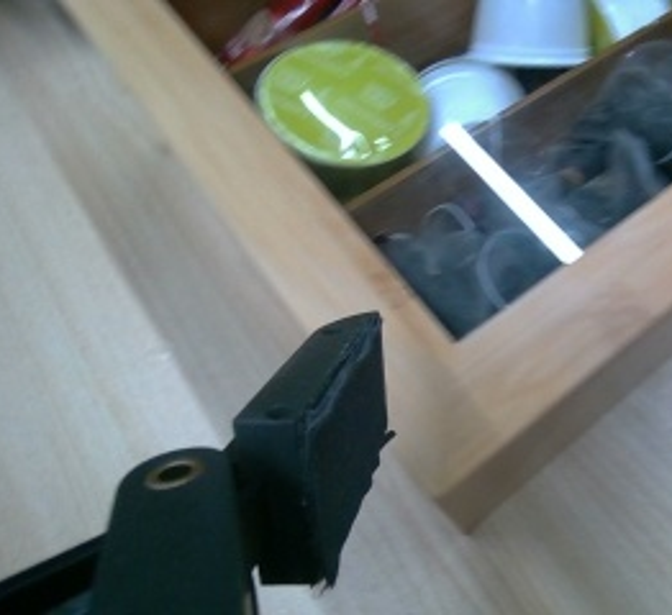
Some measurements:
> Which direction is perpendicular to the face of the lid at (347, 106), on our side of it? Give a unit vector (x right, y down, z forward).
[0.01, -0.40, -0.92]
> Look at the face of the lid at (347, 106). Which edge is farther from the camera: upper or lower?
Upper.
